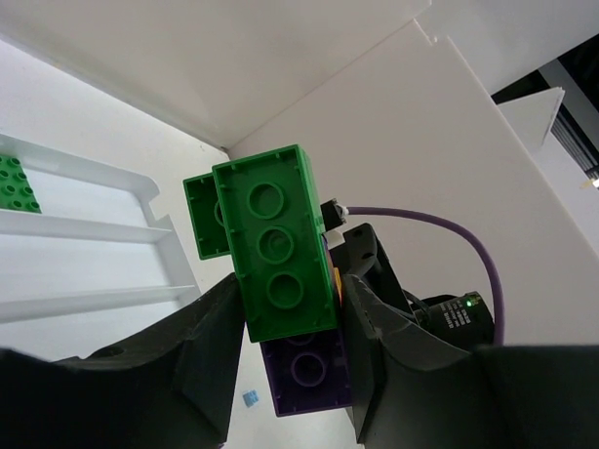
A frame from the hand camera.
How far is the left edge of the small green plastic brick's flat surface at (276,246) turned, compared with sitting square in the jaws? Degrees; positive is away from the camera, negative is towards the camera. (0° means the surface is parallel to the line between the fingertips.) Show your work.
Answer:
Normal (right, down, forward): (-0.12, -0.04, -0.99)
Line between the fingertips: (1.00, -0.01, -0.04)
Result: 5
